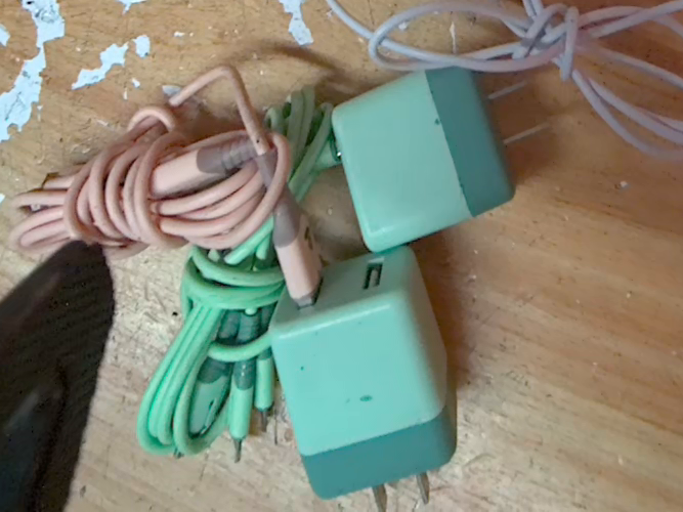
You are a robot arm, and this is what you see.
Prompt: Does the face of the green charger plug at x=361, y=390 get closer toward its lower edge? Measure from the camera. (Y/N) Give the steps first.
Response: Normal (right, down, forward): x=-0.18, y=0.44, z=-0.88
Result: N

